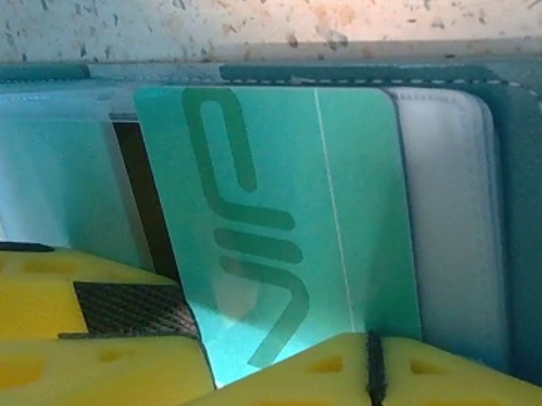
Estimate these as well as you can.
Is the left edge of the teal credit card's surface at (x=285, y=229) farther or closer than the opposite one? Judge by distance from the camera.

Farther.

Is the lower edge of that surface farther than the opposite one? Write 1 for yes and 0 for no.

1

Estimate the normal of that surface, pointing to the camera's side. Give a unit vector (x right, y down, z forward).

[-0.63, 0.39, -0.67]

